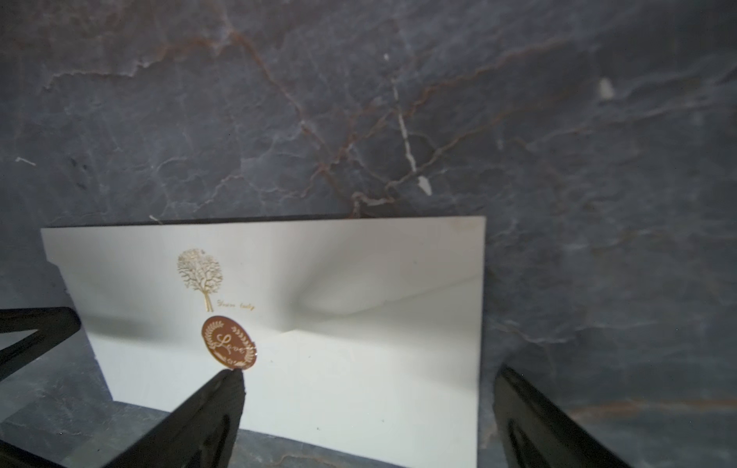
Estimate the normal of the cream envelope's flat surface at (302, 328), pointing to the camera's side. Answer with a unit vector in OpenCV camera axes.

x=-0.26, y=0.31, z=-0.91

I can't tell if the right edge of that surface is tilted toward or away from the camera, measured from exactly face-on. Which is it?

toward

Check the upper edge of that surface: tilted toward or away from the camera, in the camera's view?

toward

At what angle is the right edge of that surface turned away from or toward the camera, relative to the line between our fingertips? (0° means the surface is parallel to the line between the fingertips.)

toward by 15°

